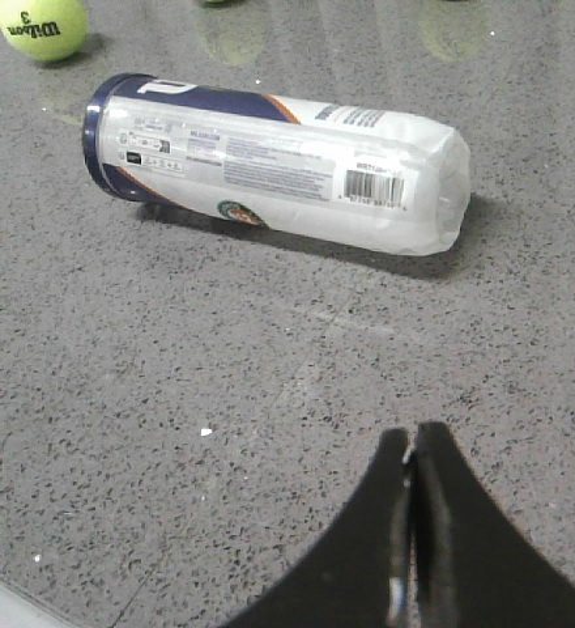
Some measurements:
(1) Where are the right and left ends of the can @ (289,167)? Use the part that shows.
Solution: (468,203) and (83,124)
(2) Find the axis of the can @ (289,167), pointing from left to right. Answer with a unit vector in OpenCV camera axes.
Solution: (0.84, 0.25, -0.49)
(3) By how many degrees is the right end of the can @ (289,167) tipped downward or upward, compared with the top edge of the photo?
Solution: 12 deg down
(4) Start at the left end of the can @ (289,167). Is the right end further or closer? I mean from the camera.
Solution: closer
